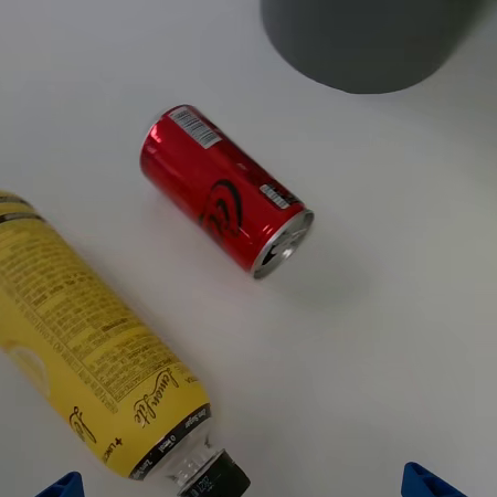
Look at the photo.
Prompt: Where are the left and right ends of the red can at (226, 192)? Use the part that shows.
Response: (154, 123) and (291, 254)

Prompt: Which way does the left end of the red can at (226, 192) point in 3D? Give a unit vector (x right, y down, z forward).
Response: (-0.69, -0.66, 0.29)

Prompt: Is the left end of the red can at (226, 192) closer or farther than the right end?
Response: Farther

